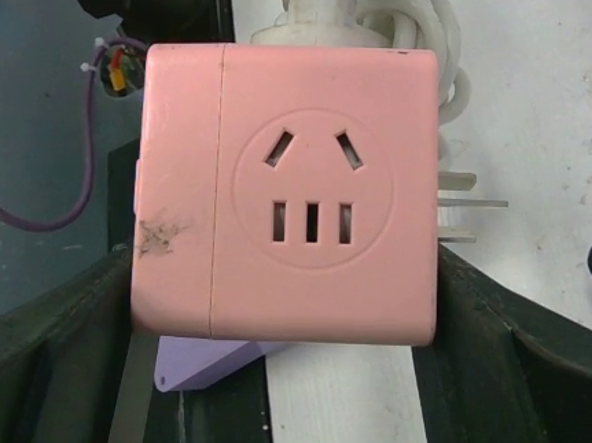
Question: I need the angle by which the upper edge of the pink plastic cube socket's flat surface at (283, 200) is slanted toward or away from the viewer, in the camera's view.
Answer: away from the viewer by 5°

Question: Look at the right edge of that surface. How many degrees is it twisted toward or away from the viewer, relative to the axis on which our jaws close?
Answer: toward the viewer by 1°

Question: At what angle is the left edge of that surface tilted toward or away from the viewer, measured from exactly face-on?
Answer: away from the viewer by 1°

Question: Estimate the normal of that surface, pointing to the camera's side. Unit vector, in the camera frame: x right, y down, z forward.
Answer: [0.00, -0.06, -1.00]

